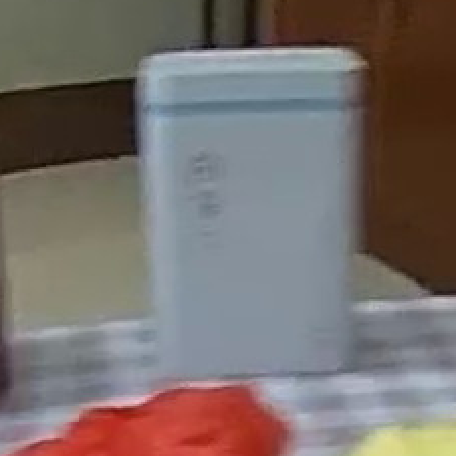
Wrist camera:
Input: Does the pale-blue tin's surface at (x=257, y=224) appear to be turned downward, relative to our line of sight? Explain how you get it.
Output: Normal (right, down, forward): x=-0.01, y=0.25, z=-0.97
Result: yes
